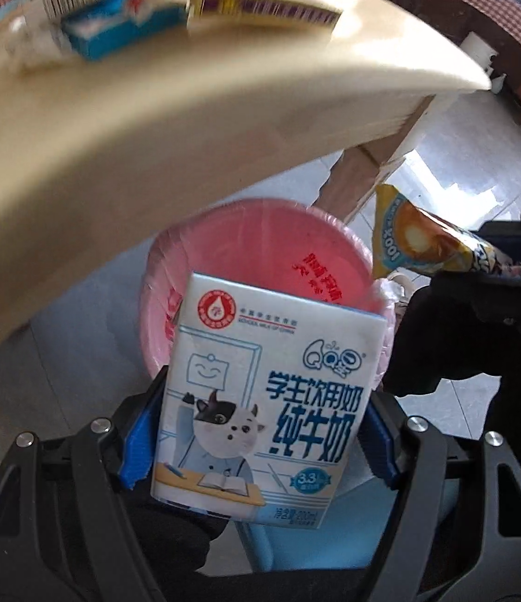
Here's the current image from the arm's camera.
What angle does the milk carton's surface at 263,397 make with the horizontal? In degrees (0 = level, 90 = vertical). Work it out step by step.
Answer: Normal (right, down, forward): (0.05, -0.03, -1.00)
Up: (0.12, -0.21, -0.97)
Result: 11 degrees
